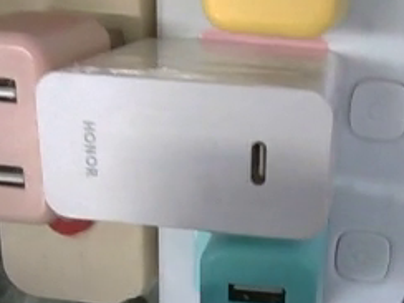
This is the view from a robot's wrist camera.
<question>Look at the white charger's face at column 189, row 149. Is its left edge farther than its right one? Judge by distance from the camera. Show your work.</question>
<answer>Normal (right, down, forward): [-0.23, 0.24, -0.94]
Result: yes</answer>
